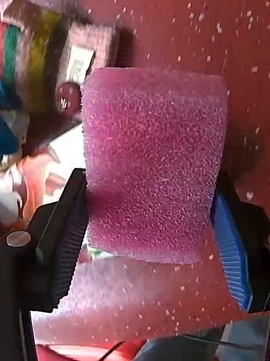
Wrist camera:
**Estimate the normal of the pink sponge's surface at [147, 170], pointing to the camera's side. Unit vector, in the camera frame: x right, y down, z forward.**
[-0.18, 0.50, -0.84]

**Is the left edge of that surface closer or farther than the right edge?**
farther

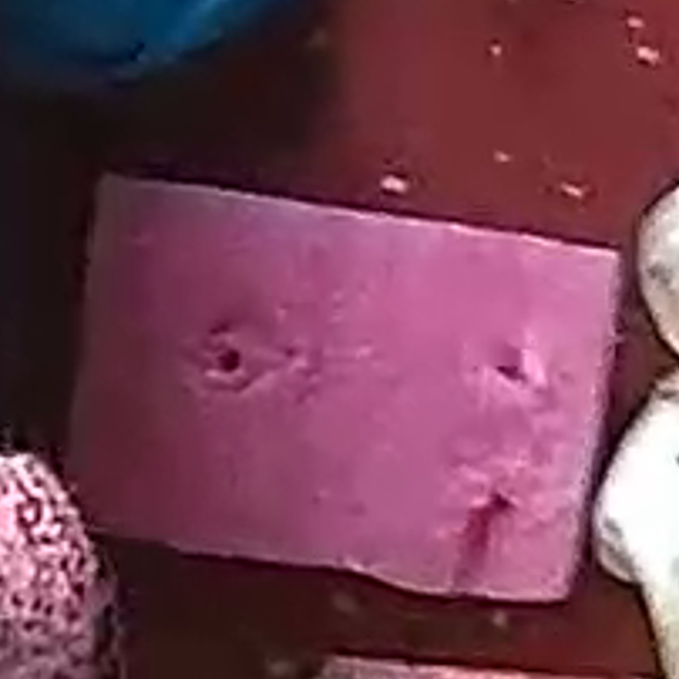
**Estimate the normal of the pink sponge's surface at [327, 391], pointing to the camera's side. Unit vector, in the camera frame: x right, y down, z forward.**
[0.05, -0.08, -0.99]

